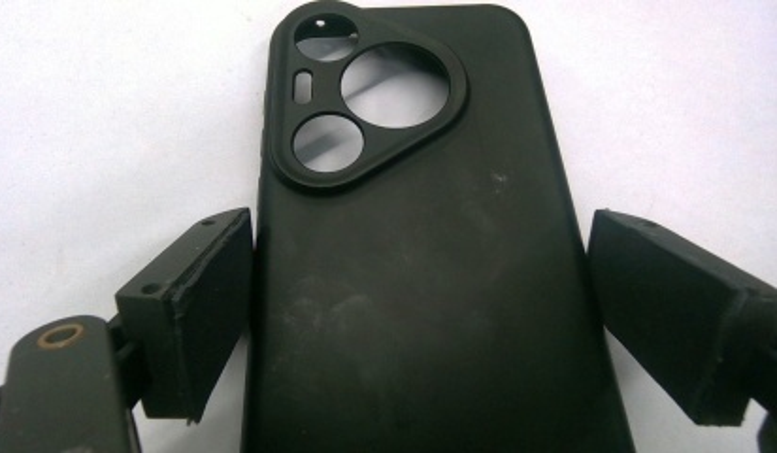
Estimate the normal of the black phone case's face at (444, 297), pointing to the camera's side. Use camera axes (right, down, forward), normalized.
[0.01, -0.37, -0.93]

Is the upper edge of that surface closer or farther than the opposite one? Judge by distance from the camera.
farther

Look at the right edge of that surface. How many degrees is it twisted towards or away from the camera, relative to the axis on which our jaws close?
1° towards

